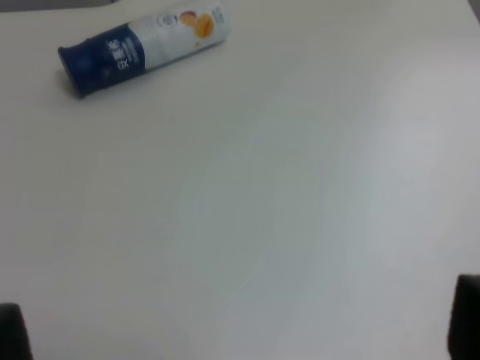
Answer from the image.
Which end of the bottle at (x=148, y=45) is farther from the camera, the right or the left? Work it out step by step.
Ends: right (x=225, y=16); left (x=68, y=74)
Axis, left to right (right, down, forward): x=0.87, y=-0.42, z=0.27
Result: Right
